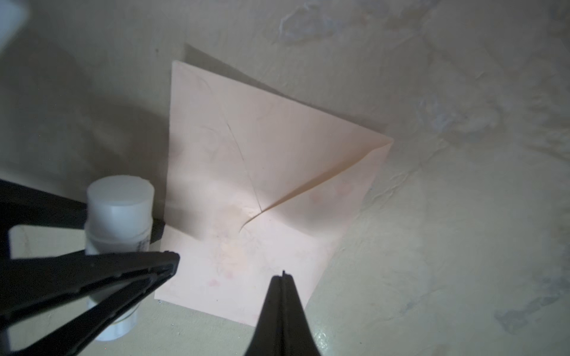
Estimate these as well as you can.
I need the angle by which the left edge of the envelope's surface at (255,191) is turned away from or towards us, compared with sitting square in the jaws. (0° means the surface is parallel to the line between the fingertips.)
away from us by 2°
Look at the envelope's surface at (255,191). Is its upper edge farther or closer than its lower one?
closer
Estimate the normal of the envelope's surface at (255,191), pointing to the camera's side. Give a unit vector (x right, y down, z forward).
[-0.01, 0.38, -0.93]
